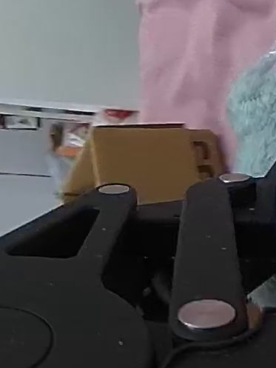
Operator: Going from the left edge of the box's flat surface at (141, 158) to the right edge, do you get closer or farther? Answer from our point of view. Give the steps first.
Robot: Normal (right, down, forward): [0.17, -0.33, -0.93]
Result: Farther.
